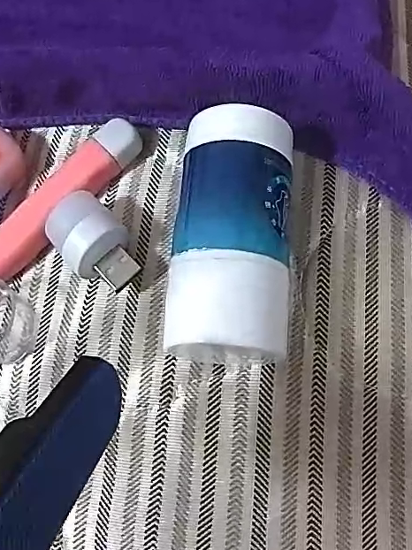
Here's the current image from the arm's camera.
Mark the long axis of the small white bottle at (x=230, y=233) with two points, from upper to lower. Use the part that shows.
(x=238, y=103) and (x=226, y=362)
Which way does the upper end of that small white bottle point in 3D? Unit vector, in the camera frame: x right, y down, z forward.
[0.05, -0.95, 0.29]
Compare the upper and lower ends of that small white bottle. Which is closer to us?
Lower
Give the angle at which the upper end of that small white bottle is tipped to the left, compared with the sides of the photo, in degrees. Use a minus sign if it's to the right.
-3
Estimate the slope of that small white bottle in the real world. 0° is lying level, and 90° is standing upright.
3 deg
